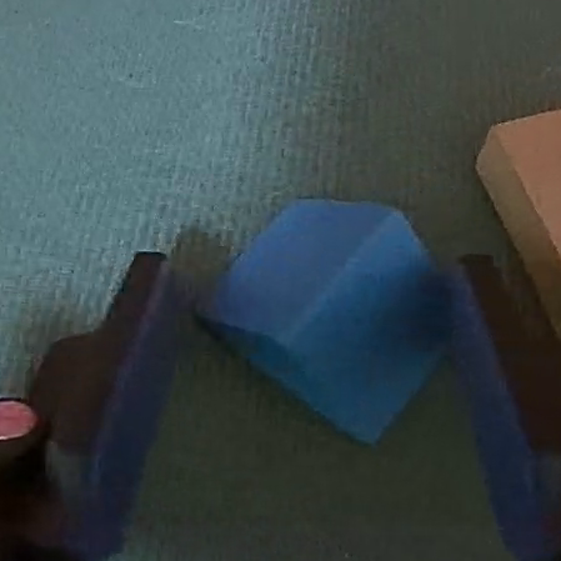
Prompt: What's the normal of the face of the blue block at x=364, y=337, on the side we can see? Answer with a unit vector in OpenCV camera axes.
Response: (0.41, 0.18, -0.89)

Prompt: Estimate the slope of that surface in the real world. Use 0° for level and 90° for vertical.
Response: 40°

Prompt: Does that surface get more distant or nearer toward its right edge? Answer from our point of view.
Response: more distant

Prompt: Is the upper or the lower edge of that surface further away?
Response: lower

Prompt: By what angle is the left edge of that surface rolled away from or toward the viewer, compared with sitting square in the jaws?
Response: 26° toward

